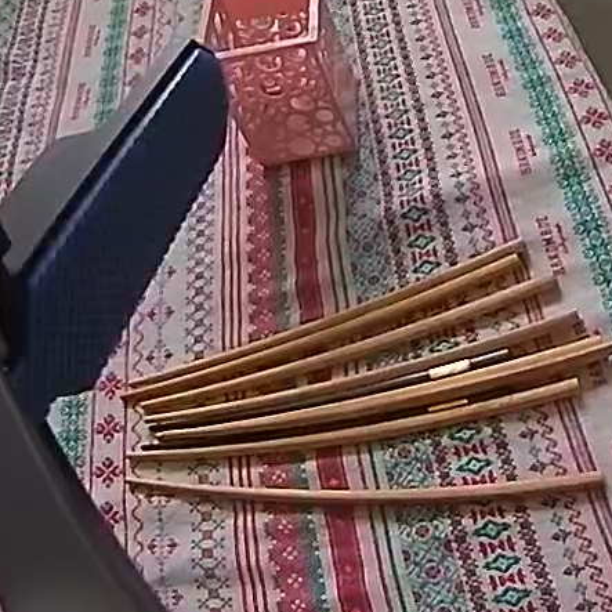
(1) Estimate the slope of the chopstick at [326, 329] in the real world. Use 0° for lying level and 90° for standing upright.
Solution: 1°.
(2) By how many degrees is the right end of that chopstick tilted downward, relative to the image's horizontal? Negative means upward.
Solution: -19
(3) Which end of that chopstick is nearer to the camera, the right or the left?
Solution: The right end.
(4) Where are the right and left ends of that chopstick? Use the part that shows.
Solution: [526, 250] and [122, 391]
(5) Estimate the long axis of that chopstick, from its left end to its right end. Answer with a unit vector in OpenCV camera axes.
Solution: (0.91, -0.37, -0.18)
